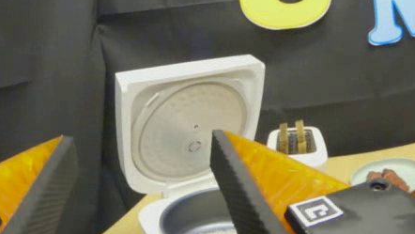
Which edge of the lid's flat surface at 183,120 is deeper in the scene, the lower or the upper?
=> lower
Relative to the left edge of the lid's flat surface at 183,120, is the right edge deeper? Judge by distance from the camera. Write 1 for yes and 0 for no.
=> 1
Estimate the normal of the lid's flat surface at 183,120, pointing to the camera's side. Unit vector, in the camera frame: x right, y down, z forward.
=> (0.49, 0.47, -0.73)
